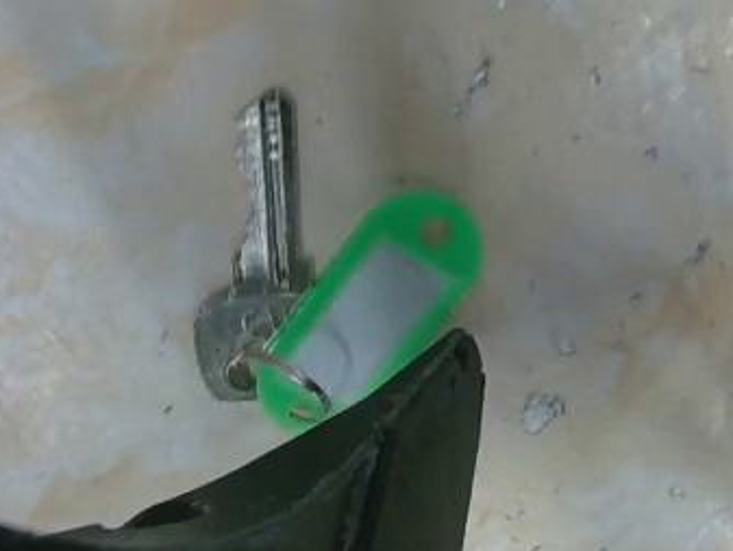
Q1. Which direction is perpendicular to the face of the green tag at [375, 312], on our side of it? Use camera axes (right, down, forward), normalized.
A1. x=-0.04, y=0.20, z=-0.98

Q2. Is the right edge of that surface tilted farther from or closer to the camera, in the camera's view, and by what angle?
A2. 2 degrees closer.

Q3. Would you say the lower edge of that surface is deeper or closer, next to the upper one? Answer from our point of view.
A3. Deeper.

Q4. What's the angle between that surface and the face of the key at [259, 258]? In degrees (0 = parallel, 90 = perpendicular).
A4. 12 degrees.

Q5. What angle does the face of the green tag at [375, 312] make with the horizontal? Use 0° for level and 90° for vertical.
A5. 12 degrees.

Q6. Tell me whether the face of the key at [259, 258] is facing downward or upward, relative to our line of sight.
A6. Down.

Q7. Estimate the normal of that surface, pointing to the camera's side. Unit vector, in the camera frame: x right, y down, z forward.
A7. x=0.04, y=0.39, z=-0.92

